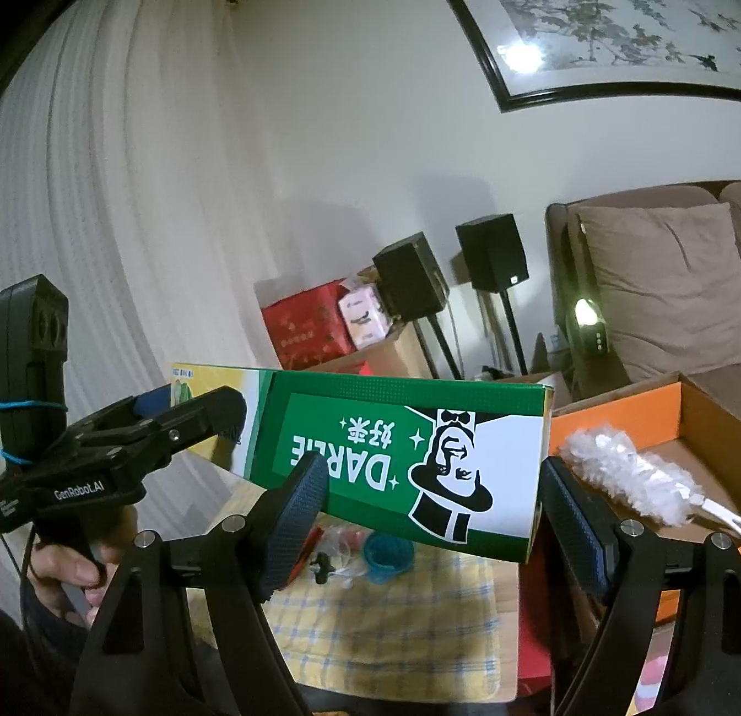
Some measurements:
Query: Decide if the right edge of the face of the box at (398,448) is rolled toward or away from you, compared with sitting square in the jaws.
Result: toward
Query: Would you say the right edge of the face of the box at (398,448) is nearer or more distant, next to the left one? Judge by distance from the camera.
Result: nearer
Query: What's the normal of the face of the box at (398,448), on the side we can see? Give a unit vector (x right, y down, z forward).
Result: [-0.53, -0.24, -0.81]
